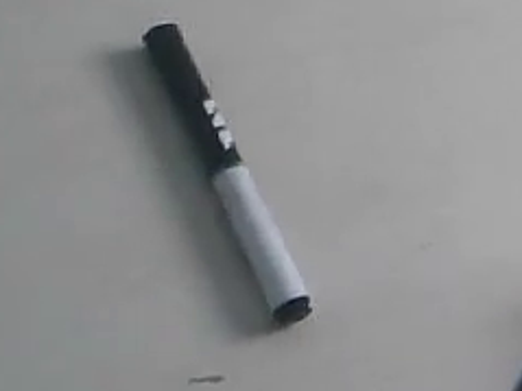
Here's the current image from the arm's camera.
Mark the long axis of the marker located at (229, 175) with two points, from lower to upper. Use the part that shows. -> (298, 320) and (156, 25)
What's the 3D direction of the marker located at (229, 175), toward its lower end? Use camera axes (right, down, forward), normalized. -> [0.40, 0.84, -0.36]
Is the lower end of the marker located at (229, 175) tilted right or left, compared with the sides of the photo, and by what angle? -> Right by 26°.
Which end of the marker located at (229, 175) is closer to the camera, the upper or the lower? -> Lower.
